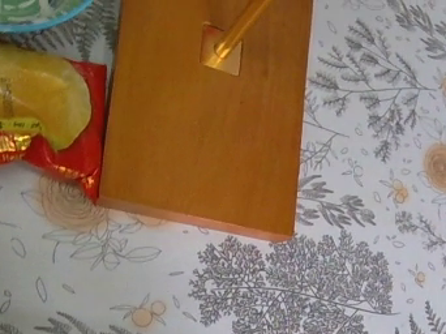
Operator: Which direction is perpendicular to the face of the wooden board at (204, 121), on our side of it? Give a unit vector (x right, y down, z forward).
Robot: (0.38, -0.29, -0.88)
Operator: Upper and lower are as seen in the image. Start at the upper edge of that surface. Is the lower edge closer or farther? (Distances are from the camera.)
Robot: closer
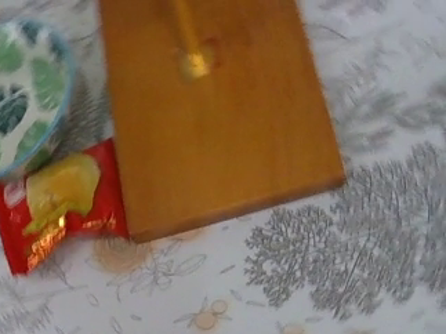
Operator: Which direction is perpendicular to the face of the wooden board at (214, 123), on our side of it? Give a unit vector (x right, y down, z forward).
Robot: (-0.19, -0.45, -0.87)
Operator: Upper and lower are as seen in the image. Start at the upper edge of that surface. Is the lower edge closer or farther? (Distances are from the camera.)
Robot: closer
